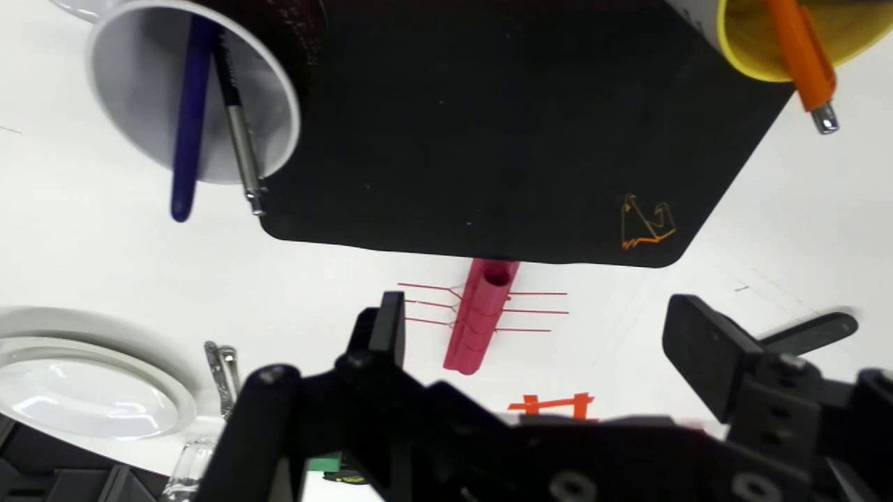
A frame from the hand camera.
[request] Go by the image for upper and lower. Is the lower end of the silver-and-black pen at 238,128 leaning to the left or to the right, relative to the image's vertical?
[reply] To the right.
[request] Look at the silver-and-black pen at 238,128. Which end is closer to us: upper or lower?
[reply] The lower end.
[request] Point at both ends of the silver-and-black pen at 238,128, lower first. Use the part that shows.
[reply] 260,215 and 215,30
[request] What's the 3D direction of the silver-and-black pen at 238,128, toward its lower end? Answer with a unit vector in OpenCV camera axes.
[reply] (0.31, 0.92, -0.23)
